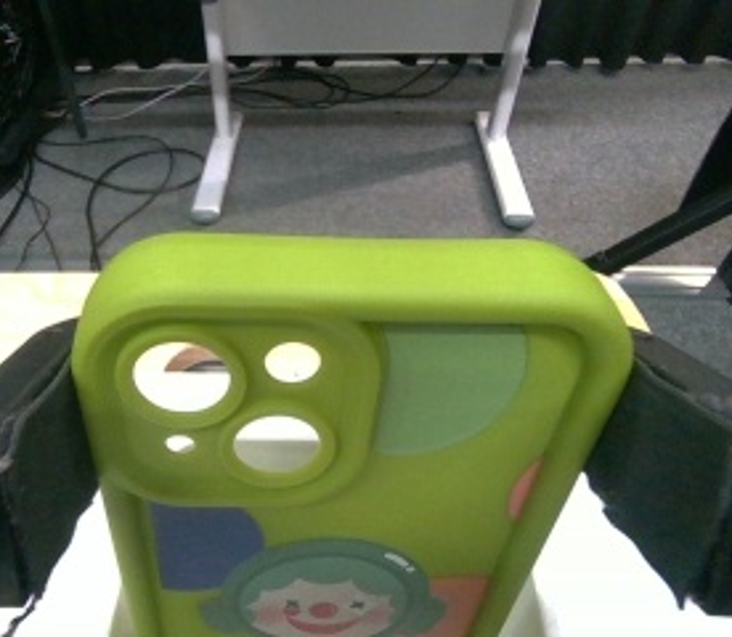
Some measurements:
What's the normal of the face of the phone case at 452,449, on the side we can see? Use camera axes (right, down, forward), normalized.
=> x=0.15, y=0.51, z=-0.84
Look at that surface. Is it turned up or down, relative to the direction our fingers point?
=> Down
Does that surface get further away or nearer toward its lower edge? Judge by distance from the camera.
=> Further away
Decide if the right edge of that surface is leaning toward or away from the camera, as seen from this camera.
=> Away
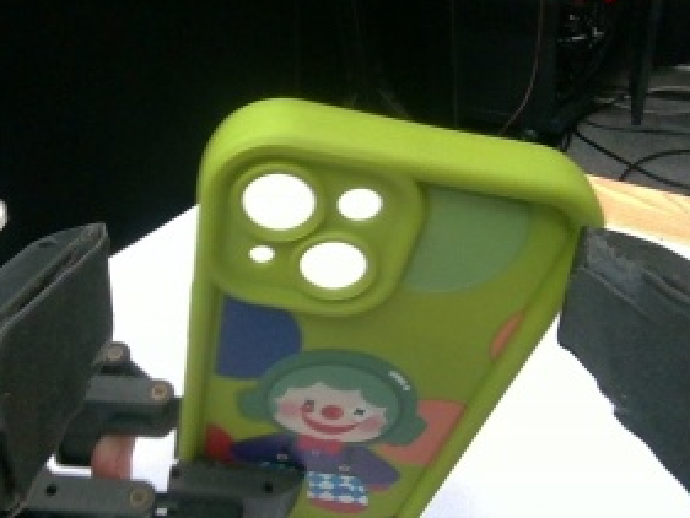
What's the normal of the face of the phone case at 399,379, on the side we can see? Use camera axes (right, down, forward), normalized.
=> x=-0.02, y=0.67, z=-0.74
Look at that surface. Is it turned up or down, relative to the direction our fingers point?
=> Down
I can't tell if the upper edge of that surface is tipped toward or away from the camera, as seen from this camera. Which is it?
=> Toward
